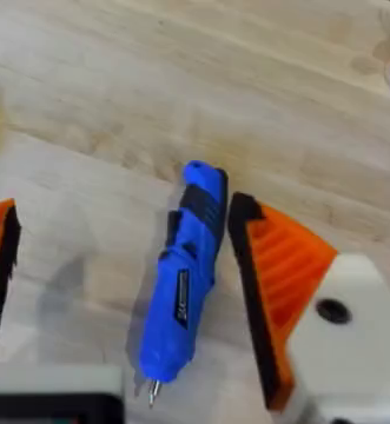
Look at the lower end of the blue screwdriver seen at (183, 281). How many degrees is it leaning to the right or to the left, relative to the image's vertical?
15° left
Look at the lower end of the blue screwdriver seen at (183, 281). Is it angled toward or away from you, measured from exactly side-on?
toward
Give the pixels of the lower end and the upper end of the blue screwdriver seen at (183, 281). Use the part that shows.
(149, 406) and (214, 164)
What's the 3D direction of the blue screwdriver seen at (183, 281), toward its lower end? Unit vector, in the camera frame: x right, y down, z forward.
(-0.25, 0.91, -0.33)
